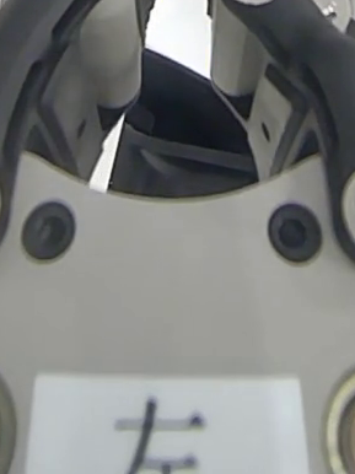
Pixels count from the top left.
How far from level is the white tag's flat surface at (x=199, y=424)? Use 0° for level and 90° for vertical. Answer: 52°
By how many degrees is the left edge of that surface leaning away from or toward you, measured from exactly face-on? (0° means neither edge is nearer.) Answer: 4° toward
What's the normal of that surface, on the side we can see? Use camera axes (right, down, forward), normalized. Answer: [0.04, -0.29, -0.96]
